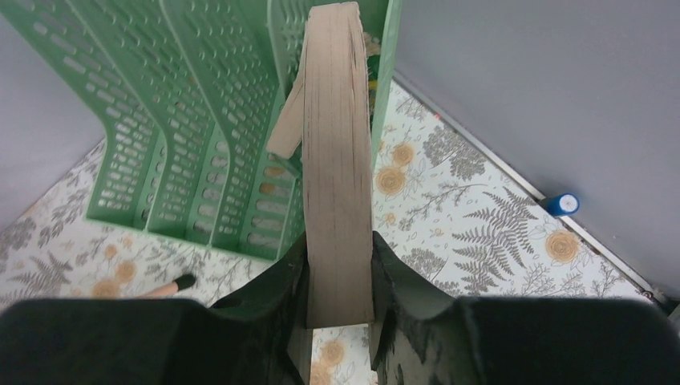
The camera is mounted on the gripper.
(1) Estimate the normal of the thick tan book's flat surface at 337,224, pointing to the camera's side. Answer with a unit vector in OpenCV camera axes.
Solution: [0.01, -0.19, -0.98]
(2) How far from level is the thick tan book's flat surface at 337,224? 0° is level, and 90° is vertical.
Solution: 5 deg
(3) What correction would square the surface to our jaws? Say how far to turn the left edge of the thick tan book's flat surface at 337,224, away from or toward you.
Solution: turn it 2 deg away from me
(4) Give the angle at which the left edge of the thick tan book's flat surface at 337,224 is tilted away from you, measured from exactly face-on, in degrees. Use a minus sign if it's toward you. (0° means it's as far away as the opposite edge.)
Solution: 0
